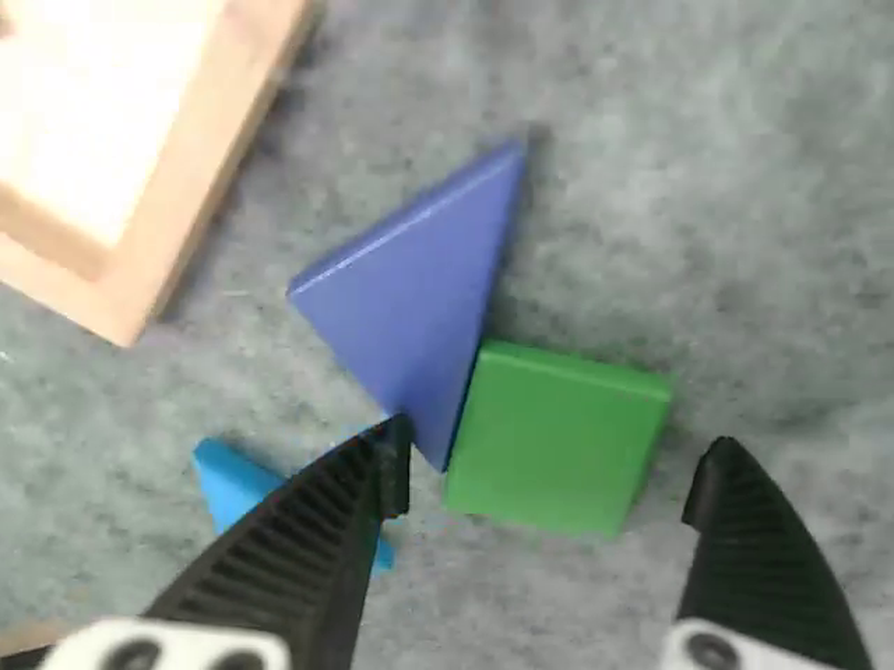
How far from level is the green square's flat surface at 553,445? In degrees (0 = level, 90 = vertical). 5 degrees
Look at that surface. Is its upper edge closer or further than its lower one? closer
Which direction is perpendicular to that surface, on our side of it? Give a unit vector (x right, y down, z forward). [-0.13, 0.45, -0.88]
